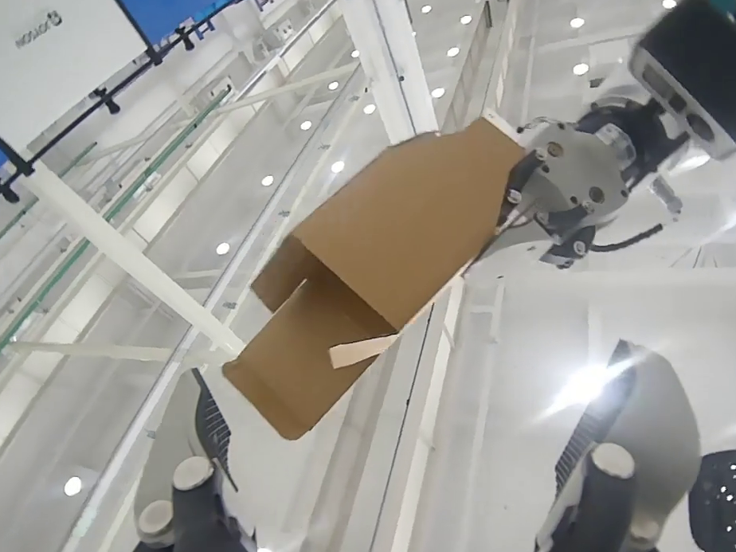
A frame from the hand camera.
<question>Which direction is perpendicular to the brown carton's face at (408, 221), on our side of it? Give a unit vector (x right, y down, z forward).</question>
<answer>(0.08, -0.43, -0.90)</answer>
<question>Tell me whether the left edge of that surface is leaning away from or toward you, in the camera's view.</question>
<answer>toward</answer>
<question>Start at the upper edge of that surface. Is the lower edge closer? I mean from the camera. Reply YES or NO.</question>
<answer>YES</answer>
